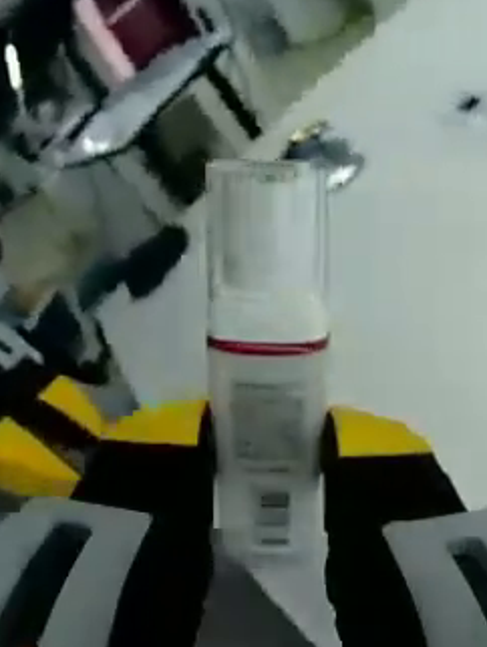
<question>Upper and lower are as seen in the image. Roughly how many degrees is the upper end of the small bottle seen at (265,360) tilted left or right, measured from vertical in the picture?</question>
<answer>0°</answer>
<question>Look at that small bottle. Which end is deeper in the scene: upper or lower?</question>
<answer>the lower end</answer>
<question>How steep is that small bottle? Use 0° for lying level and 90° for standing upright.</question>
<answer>46°</answer>
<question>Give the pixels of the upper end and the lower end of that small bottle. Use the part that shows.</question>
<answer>(265,160) and (266,557)</answer>
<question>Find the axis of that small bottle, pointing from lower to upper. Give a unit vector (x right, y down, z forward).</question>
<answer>[-0.01, -0.96, -0.30]</answer>
